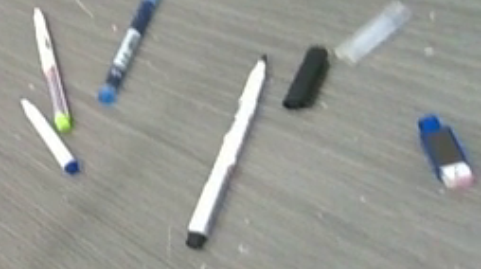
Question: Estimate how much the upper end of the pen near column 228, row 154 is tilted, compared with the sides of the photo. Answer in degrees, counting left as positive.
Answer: -22

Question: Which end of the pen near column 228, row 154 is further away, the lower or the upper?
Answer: The upper end.

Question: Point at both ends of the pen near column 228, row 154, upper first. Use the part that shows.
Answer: column 267, row 56 and column 191, row 247

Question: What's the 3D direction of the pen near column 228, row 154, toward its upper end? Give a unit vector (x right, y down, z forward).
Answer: (0.29, -0.81, 0.51)

